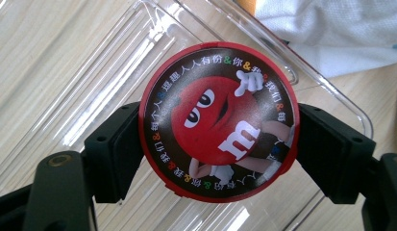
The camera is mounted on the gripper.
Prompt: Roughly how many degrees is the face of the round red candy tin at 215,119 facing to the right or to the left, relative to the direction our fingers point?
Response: left by 2°

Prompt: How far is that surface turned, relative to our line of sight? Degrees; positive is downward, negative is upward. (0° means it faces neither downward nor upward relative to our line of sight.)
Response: 5

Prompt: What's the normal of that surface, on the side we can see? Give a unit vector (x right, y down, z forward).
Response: (-0.06, 0.06, -1.00)

